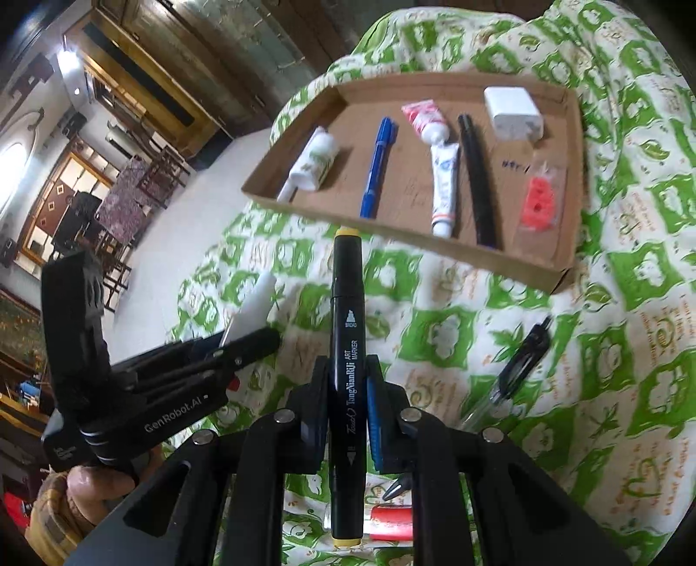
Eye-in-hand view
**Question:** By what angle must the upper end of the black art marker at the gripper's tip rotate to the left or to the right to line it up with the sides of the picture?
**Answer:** 0 degrees

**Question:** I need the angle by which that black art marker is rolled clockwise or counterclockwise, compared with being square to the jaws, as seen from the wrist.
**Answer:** 1 degree counterclockwise

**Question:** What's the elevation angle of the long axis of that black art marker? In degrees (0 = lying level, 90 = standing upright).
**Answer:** 2 degrees

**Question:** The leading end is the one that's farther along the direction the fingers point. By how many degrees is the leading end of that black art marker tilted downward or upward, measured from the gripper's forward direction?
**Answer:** 50 degrees upward

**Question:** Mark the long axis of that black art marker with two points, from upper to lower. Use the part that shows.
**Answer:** (346, 228) and (349, 546)

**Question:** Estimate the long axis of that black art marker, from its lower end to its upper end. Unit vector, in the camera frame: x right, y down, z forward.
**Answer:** (-0.01, -0.89, 0.45)

